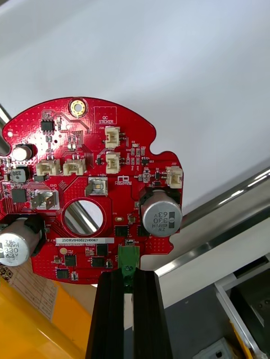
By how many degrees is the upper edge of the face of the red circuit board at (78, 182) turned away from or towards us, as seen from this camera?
17° towards us

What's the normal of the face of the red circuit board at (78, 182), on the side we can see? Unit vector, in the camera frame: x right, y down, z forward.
[0.07, 0.28, -0.96]

